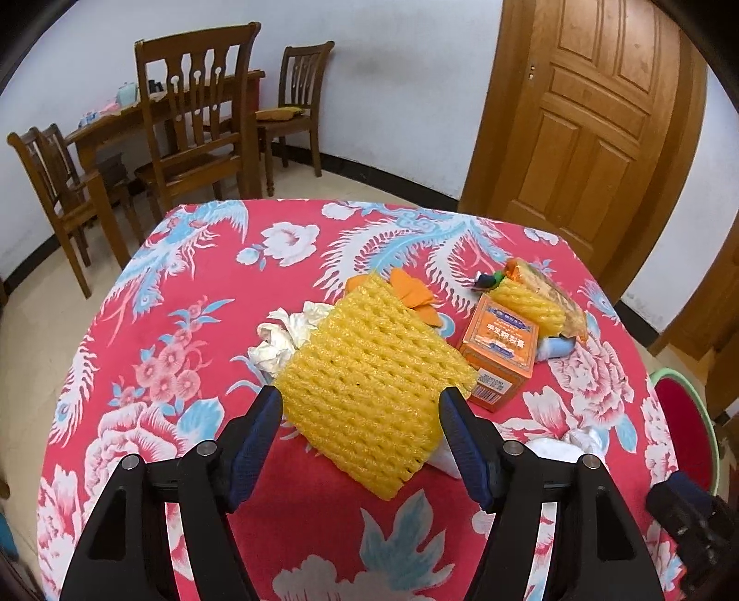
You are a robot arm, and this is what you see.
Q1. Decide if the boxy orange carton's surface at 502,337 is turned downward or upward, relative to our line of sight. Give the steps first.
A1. Normal (right, down, forward): (0.10, -0.70, -0.71)
Result: up

